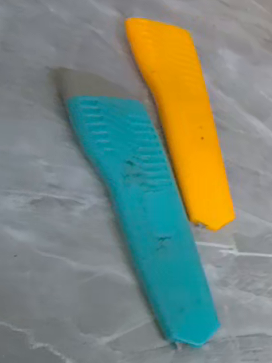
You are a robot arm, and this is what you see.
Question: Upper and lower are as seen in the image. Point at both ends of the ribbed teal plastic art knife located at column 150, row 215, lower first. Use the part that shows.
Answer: column 199, row 345 and column 95, row 67

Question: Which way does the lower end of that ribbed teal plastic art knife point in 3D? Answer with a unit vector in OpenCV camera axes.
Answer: x=0.23, y=0.85, z=-0.47

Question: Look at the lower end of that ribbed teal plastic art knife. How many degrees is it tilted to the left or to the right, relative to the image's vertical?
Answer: To the right by 21°.

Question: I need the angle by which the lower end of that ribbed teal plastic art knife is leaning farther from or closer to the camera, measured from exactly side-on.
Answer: Closer to the camera by 26°.

